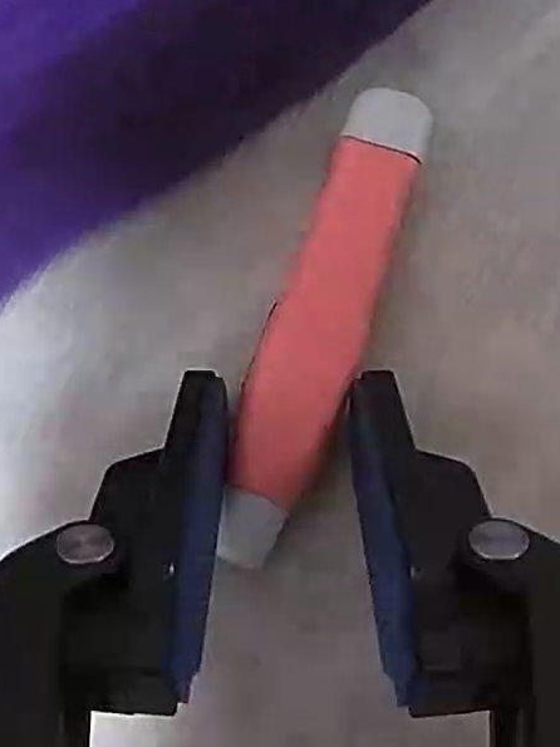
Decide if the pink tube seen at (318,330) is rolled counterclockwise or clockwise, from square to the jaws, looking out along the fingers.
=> clockwise
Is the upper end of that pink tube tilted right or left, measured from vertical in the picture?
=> right
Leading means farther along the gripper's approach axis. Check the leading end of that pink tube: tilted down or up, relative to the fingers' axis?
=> up
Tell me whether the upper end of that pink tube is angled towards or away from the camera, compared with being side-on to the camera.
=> away from the camera
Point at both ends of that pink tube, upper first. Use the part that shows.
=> (402,91) and (229,565)
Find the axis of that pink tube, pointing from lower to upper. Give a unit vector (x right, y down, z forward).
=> x=0.34, y=-0.91, z=0.23
